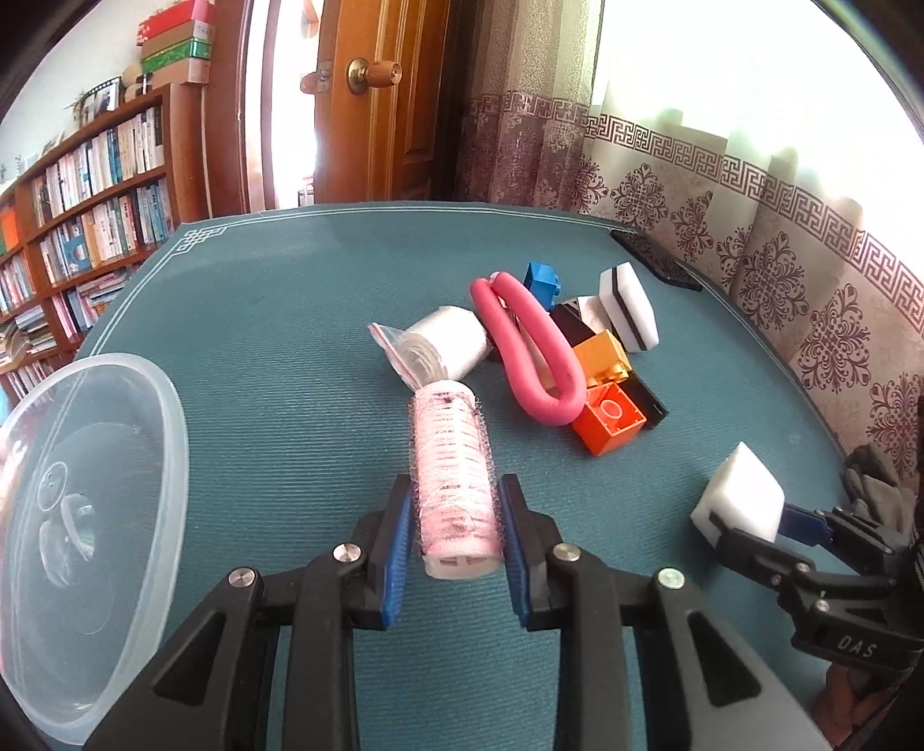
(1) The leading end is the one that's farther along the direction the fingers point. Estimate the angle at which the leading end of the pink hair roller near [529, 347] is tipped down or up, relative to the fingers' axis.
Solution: Up by 40 degrees
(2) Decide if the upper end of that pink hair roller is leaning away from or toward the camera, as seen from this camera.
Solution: Away from the camera
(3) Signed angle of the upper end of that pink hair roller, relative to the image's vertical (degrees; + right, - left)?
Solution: -29
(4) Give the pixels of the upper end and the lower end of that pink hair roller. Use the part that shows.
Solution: [486, 273] and [569, 423]
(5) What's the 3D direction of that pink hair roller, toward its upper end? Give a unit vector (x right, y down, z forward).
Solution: (-0.29, -0.76, 0.58)
